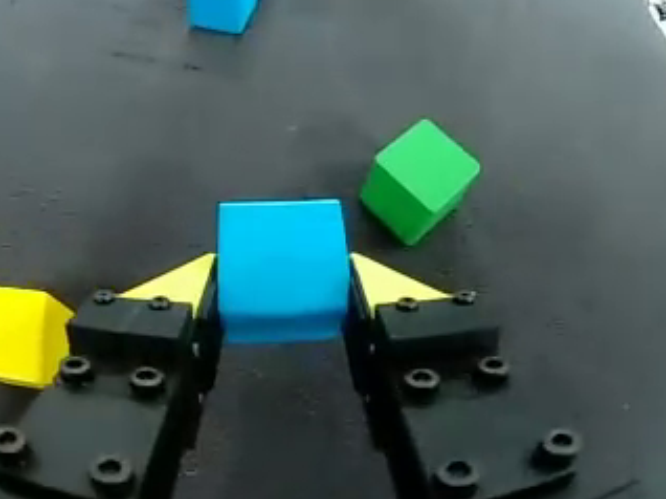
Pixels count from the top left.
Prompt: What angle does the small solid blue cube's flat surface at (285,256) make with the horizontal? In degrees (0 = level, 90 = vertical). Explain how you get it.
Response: Normal (right, down, forward): x=0.09, y=-0.56, z=-0.83
Up: x=0.13, y=-0.38, z=-0.92
Result: 12 deg

